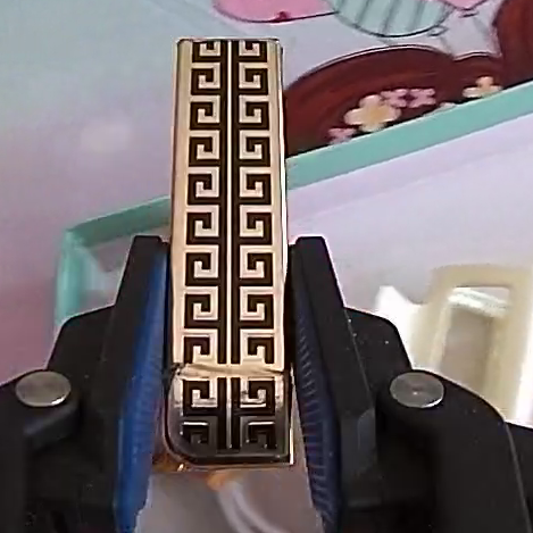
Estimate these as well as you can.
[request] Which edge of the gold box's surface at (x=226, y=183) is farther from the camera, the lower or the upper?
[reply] The upper edge
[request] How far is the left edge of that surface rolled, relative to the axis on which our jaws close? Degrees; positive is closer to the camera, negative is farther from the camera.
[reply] -2
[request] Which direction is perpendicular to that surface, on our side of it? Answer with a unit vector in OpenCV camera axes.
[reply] [0.03, -0.28, -0.96]
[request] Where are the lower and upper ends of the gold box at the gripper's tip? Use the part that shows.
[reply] (x=229, y=471) and (x=228, y=37)
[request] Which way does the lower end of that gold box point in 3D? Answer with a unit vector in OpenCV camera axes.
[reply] [0.02, 0.97, -0.24]
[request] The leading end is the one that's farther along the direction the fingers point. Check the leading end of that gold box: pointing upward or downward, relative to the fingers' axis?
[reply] Upward
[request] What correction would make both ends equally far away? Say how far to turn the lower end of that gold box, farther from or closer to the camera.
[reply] Turn it farther from the camera by 17 degrees
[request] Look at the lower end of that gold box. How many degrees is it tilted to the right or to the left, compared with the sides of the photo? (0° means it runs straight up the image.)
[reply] 0 degrees
